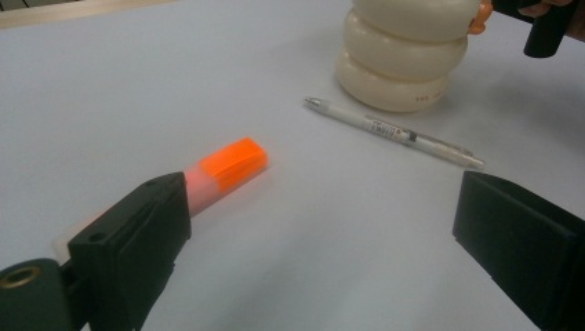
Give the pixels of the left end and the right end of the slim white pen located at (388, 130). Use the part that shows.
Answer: (304, 101) and (484, 164)
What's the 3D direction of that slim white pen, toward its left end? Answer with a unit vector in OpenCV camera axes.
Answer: x=-0.91, y=-0.36, z=0.19
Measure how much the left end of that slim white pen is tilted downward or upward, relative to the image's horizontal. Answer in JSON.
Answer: {"direction": "up", "degrees": 19}
